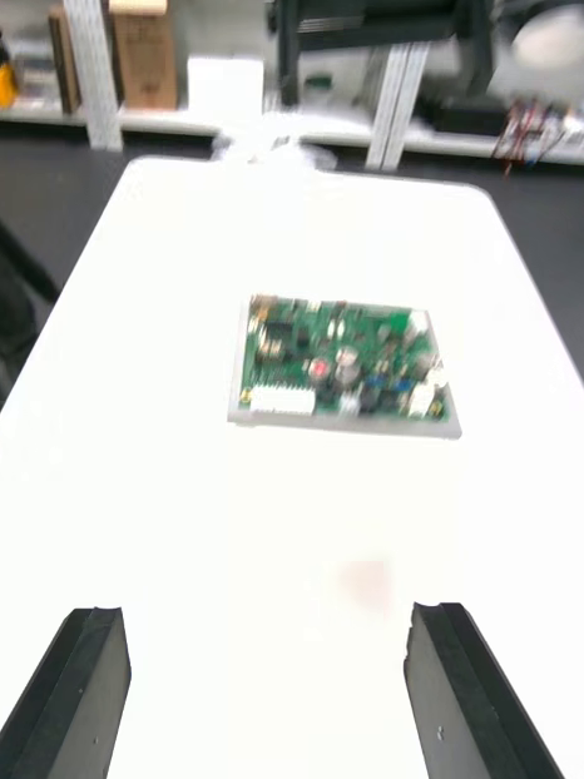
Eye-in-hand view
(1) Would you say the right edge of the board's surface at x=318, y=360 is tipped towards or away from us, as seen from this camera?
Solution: away
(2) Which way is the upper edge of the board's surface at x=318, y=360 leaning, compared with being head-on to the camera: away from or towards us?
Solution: away
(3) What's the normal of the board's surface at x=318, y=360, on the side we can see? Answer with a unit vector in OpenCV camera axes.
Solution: [0.10, -0.68, -0.73]
